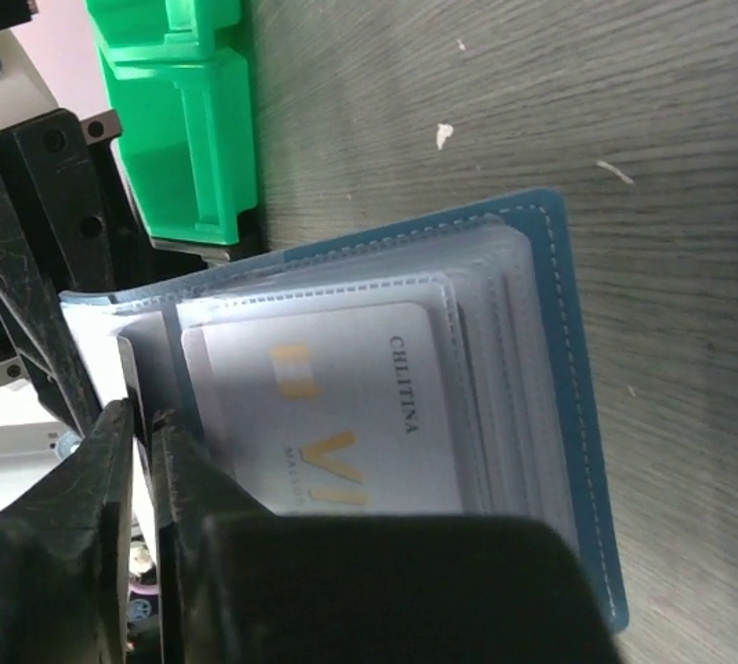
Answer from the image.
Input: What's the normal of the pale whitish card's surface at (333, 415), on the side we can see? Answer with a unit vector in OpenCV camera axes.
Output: x=-0.25, y=0.24, z=-0.94
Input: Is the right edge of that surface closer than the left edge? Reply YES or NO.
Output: YES
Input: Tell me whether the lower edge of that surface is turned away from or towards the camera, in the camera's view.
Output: Away.
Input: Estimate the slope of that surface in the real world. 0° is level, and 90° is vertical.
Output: 51°.
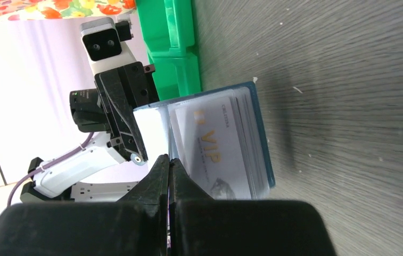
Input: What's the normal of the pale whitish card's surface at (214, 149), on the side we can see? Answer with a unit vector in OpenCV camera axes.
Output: x=0.24, y=-0.01, z=-0.97
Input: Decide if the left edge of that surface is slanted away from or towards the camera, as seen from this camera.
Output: Towards.
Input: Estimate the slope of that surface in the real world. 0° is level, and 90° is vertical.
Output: 88°.
